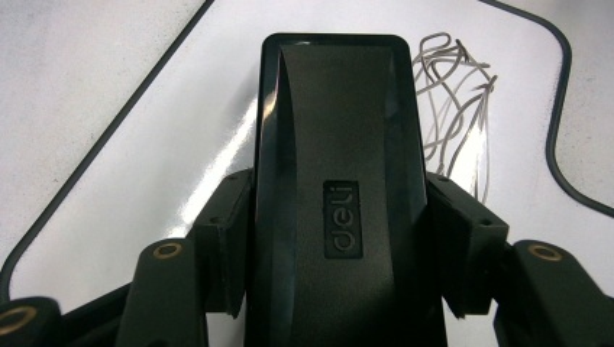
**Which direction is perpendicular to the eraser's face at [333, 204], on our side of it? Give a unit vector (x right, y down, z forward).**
(0.04, -0.29, -0.96)

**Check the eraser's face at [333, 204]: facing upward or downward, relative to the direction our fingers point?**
Up.

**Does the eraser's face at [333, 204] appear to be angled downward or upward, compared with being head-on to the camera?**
Up.

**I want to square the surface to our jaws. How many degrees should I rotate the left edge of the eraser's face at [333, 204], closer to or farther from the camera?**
Turn it 2° farther from the camera.

